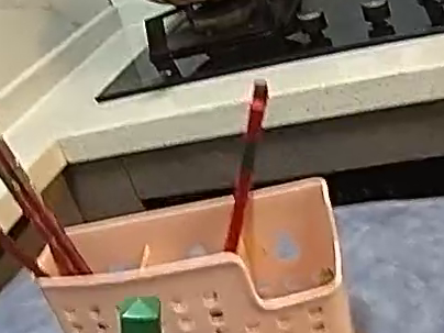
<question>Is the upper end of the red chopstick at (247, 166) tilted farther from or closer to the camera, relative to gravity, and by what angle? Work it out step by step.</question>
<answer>Ends: upper (261, 80); lower (231, 252)
Axis, lower to upper (right, down, forward): (0.13, -0.82, -0.56)
Up: (-0.28, -0.86, -0.42)
Result: 11 deg closer</answer>
